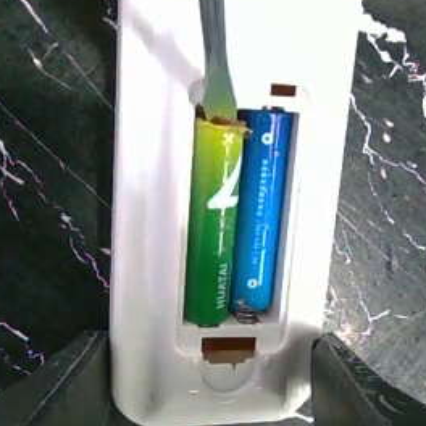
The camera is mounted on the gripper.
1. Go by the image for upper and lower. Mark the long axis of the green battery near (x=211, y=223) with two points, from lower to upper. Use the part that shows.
(x=202, y=326) and (x=220, y=118)
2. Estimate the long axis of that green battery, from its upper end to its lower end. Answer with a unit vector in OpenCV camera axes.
[-0.08, 0.98, 0.18]
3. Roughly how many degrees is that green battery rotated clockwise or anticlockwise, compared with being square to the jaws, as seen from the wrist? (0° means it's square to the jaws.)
5 deg clockwise
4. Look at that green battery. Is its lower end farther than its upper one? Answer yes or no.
yes
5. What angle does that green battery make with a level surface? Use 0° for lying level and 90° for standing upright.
7 deg
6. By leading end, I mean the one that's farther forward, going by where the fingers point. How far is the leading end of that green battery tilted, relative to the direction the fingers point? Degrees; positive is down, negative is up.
-56
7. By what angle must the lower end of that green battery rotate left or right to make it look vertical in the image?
turn it 5 deg right
